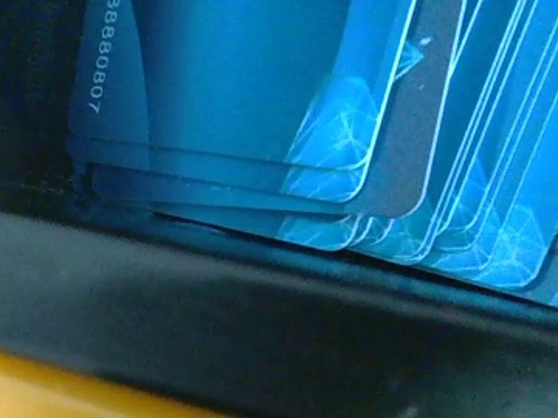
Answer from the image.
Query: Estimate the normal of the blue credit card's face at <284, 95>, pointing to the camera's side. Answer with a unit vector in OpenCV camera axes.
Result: (-0.14, -0.02, -0.99)
